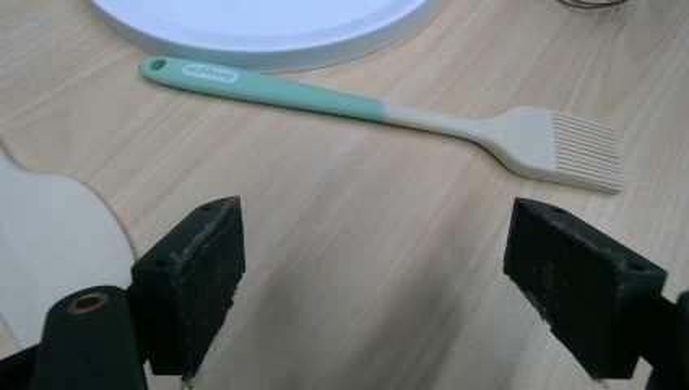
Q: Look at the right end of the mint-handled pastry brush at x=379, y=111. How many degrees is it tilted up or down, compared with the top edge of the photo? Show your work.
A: Ends: right x=633, y=163; left x=140, y=63
Result: 11° down.
